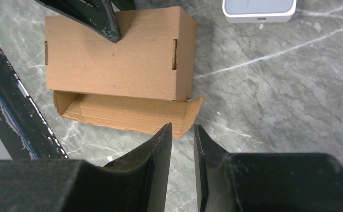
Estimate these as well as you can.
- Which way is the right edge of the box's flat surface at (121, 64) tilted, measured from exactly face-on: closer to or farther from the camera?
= Closer
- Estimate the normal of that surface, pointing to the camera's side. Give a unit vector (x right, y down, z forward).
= [-0.39, 0.10, -0.92]
